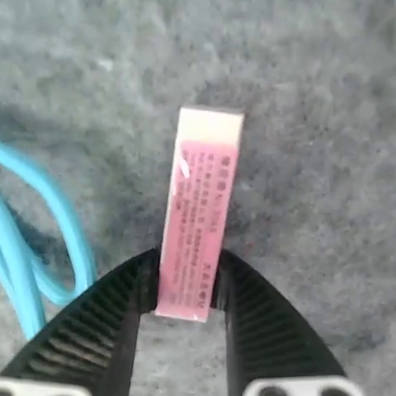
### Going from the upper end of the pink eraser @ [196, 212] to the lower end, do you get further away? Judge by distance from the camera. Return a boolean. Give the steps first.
Ends: lower [180, 319]; upper [211, 108]
Axis, upper to lower (right, down, forward): (-0.14, 0.94, 0.32)
Result: True

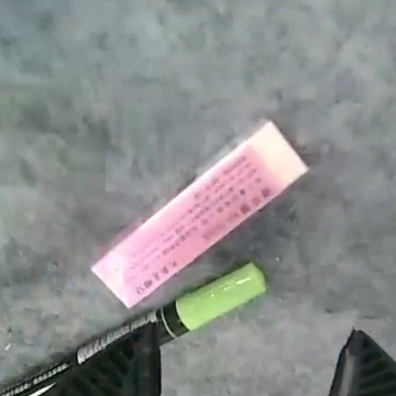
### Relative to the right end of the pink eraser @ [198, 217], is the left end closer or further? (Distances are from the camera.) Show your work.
Ends: left [107, 289]; right [290, 144]
Axis, right to left (right, down, forward): (-0.76, 0.61, 0.20)
Result: Further.

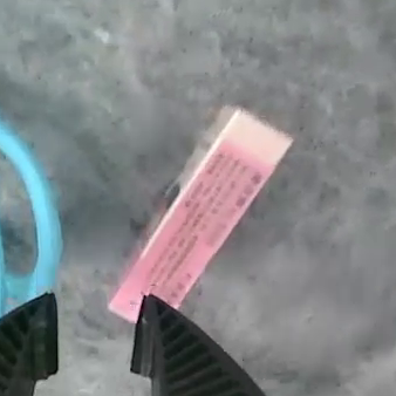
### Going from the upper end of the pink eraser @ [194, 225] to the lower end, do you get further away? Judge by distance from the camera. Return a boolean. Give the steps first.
Ends: lower [129, 323]; upper [263, 121]
Axis, upper to lower (right, down, forward): (-0.53, 0.84, 0.12)
Result: True

